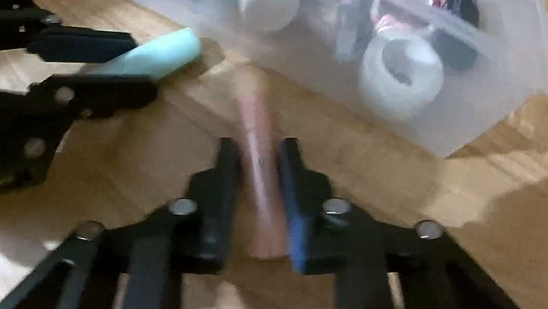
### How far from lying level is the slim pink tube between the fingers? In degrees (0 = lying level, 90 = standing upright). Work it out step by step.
Ends: lower (x=274, y=258); upper (x=245, y=66)
Axis, upper to lower (right, down, forward): x=0.16, y=0.92, z=-0.35
Up: x=0.03, y=-0.34, z=-0.94
Result: 1 degree.

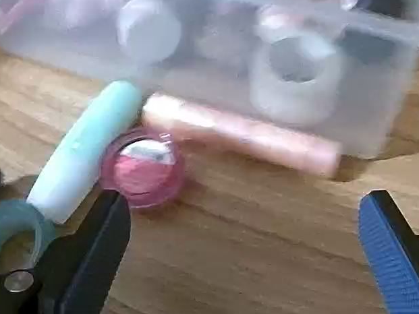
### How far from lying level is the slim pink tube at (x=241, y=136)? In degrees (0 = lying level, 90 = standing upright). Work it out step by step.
Ends: right (x=338, y=163); left (x=143, y=108)
Axis, left to right (right, down, forward): x=0.91, y=0.28, z=-0.30
Up: x=-0.13, y=-0.53, z=-0.84
Result: 1 degree.

